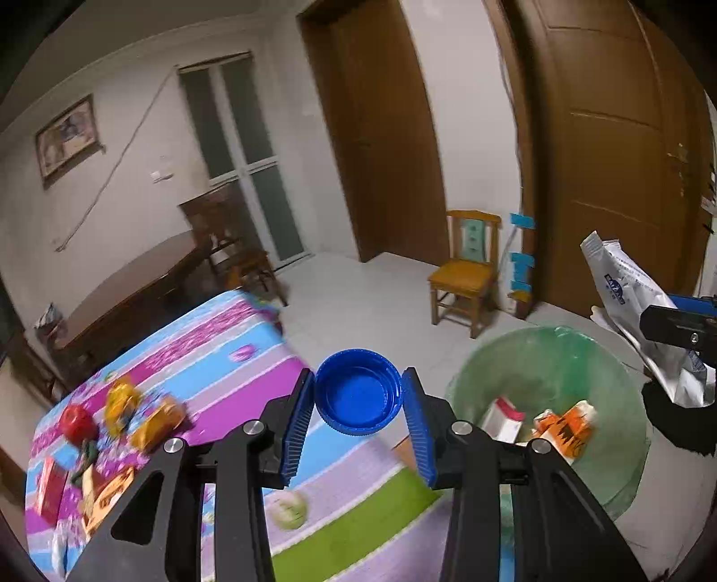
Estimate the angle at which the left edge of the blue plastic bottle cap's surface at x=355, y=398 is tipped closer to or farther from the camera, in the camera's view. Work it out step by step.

Normal (right, down, forward): [-0.03, -0.62, -0.78]
Result: 2° farther

